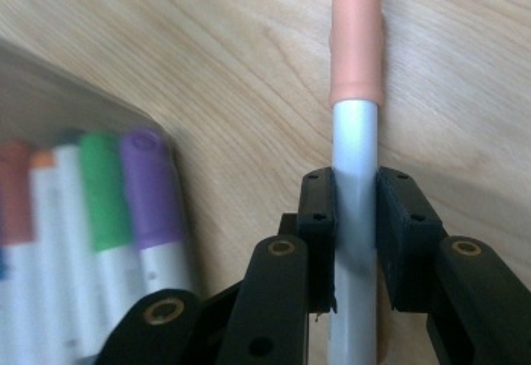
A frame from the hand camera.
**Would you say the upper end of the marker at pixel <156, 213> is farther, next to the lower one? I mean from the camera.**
Yes

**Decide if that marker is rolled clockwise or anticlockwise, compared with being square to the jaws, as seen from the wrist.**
Anticlockwise

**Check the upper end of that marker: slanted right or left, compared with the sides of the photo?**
Left

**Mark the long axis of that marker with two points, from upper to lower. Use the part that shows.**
<140, 130> and <173, 295>

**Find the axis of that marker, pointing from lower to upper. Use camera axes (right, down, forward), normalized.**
x=-0.24, y=-0.95, z=0.18

